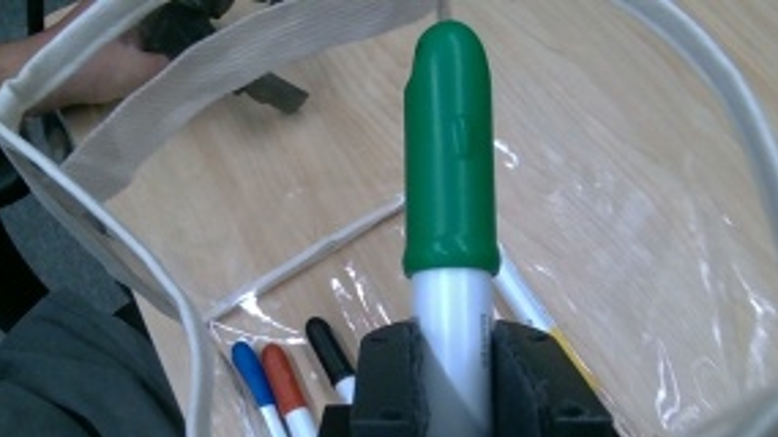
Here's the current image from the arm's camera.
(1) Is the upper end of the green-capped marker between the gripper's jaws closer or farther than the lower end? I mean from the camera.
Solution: farther
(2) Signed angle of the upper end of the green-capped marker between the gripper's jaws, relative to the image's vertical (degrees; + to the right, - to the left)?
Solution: -2
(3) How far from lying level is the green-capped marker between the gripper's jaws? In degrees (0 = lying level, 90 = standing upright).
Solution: 12 deg
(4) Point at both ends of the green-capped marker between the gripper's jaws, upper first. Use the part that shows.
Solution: column 446, row 20 and column 456, row 276
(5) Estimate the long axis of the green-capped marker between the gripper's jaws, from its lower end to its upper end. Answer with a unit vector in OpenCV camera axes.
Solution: [-0.02, -0.95, 0.31]
